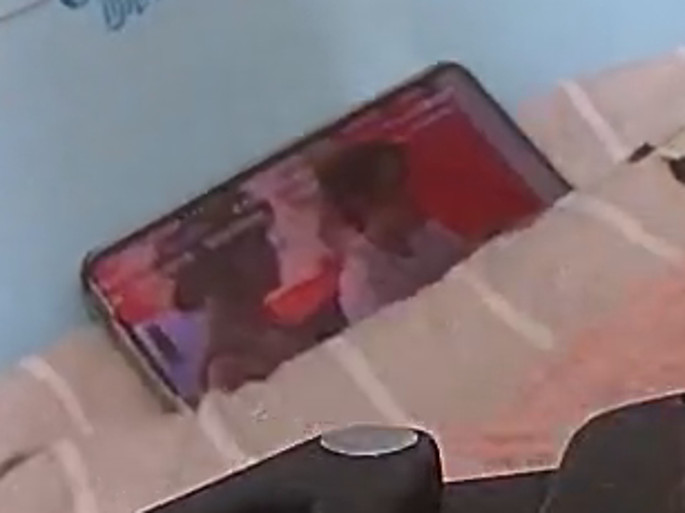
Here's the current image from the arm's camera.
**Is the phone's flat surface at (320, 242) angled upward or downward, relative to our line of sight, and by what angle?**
34° up

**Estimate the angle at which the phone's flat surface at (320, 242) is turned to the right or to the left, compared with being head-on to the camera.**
8° right

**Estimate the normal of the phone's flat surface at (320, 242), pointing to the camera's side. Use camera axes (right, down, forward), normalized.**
(0.12, -0.55, -0.83)

